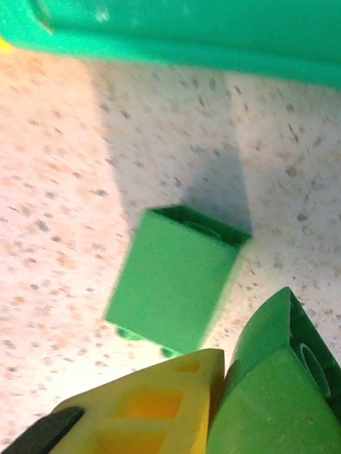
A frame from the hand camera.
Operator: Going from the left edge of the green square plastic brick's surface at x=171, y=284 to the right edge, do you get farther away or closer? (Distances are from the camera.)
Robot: closer
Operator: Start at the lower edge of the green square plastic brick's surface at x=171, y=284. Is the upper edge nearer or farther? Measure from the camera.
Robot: nearer
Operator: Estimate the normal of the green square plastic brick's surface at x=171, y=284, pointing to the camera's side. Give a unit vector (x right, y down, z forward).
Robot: [-0.32, 0.11, -0.94]
